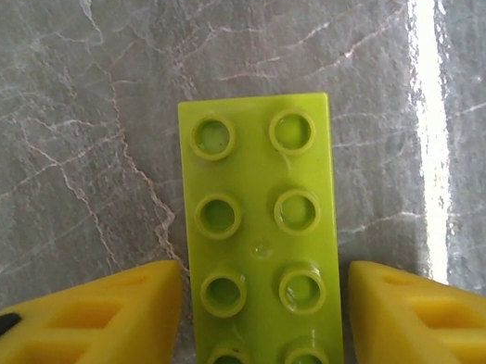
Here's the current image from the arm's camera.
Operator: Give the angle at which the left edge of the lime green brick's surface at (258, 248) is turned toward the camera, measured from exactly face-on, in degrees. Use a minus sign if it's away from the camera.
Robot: -6
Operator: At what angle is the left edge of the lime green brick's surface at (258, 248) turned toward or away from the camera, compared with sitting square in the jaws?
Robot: 4° away
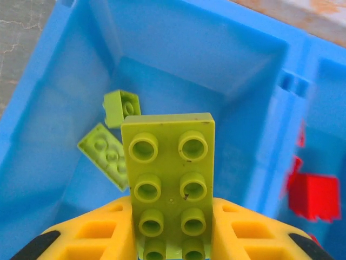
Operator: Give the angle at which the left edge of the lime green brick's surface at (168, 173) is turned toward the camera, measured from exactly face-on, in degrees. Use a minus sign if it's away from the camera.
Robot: -2
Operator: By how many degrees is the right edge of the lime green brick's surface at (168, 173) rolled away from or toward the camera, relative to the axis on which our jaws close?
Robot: 0°
